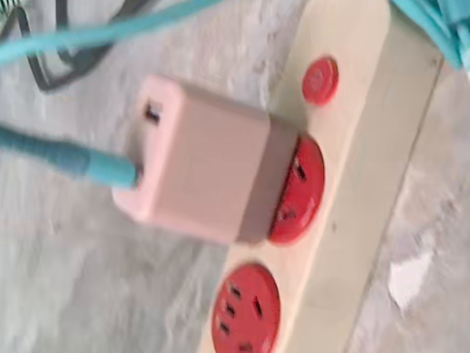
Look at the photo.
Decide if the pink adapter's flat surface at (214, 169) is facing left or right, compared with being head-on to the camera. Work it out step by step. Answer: Normal (right, down, forward): x=0.44, y=0.28, z=-0.85
Result: right
